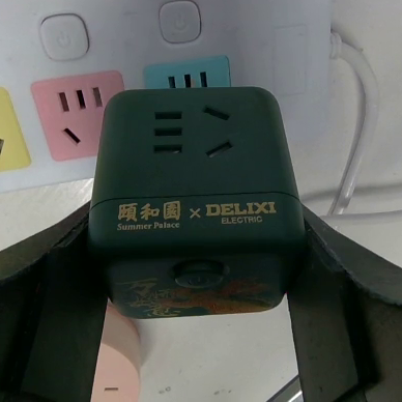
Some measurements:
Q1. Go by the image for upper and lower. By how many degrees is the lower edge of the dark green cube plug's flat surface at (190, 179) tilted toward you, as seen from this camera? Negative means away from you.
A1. 34

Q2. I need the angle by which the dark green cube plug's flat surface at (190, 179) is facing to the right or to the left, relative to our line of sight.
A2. 2° left

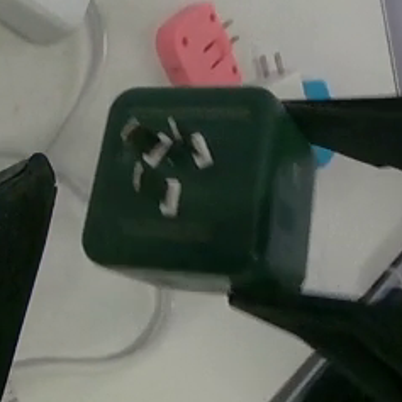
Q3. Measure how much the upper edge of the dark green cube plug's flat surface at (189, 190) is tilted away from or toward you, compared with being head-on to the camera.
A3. 15° away

